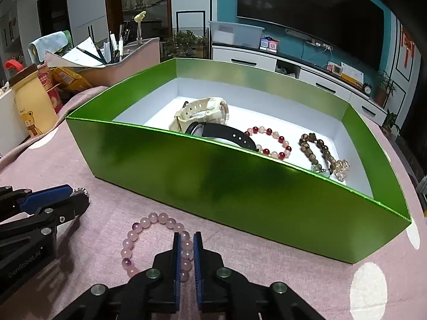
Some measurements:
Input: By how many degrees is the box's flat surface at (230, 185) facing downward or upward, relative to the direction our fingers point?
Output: Down by 39 degrees
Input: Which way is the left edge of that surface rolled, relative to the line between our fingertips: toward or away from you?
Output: Away
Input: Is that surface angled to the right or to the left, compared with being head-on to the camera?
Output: Left
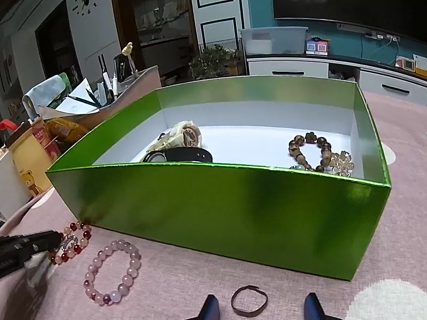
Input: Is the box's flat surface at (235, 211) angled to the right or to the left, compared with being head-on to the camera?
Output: Left
